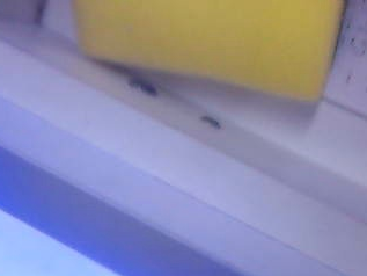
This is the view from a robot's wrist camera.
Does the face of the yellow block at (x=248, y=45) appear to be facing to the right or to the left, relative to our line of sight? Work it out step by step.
Normal (right, down, forward): x=-0.29, y=0.63, z=-0.72
Result: left

